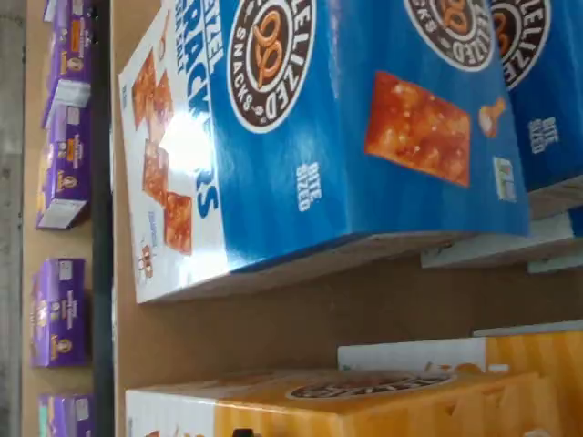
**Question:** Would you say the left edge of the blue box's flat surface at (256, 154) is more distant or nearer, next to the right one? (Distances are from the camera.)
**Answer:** More distant.

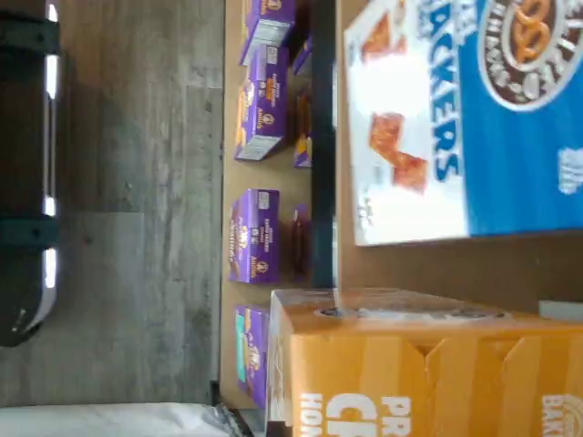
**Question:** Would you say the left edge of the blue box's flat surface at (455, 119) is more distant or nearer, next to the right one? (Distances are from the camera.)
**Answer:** More distant.

